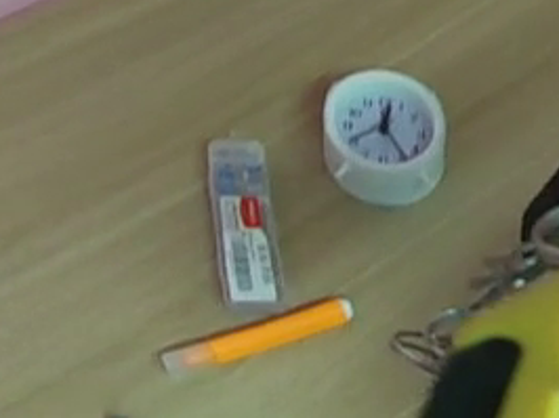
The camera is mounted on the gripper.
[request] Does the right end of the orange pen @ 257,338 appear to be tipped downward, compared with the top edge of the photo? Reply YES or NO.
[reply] NO
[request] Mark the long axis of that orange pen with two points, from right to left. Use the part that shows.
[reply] 352,306 and 164,364
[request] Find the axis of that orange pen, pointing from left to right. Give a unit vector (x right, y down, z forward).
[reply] [0.94, -0.34, 0.10]
